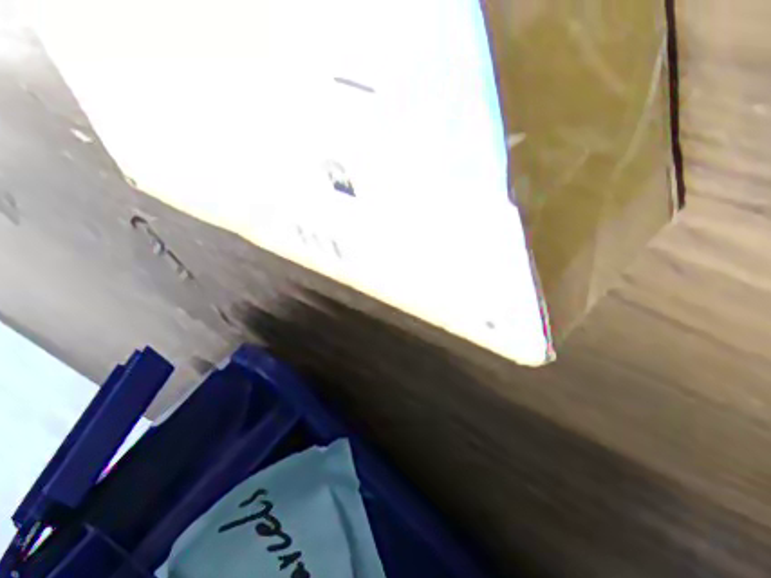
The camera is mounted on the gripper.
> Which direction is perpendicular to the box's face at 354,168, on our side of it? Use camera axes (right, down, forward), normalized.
[-0.64, 0.63, -0.44]
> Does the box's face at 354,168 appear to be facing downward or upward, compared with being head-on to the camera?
Downward
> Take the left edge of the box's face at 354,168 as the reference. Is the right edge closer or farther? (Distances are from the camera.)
Closer
